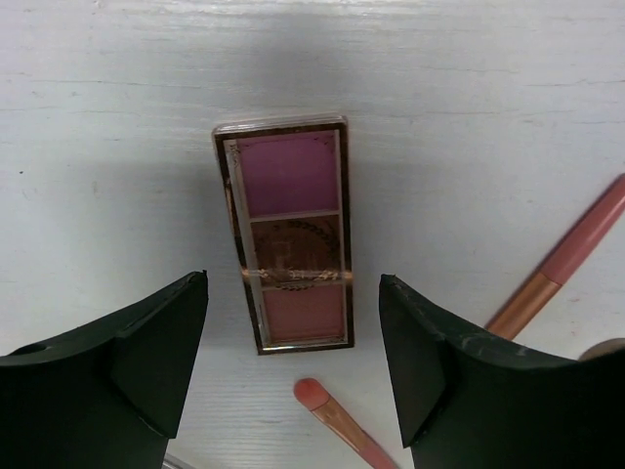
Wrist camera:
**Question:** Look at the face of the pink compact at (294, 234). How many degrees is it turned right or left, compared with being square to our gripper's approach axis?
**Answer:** 0°.

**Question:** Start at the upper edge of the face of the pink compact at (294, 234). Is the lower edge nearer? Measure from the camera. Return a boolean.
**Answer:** False

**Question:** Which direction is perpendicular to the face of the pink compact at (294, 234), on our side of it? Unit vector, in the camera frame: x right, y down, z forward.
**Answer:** [0.01, 0.49, -0.87]

